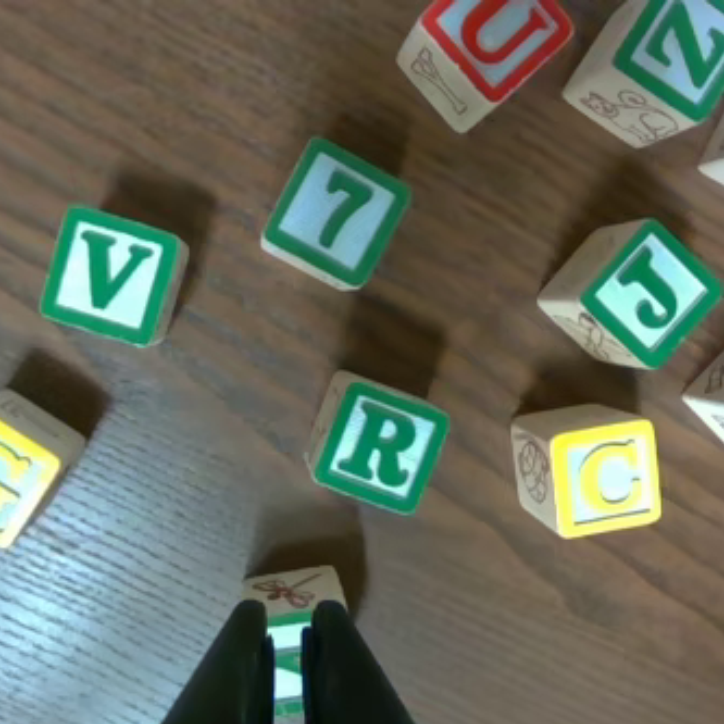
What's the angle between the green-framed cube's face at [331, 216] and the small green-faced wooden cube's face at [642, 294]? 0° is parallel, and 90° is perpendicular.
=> 1 degree
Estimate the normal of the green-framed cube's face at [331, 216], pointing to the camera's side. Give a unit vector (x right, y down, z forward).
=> (0.16, 0.07, -0.98)
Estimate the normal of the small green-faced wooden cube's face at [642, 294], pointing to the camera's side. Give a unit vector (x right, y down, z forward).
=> (0.15, 0.08, -0.99)
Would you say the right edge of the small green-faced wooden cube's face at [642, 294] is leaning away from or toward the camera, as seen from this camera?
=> away from the camera
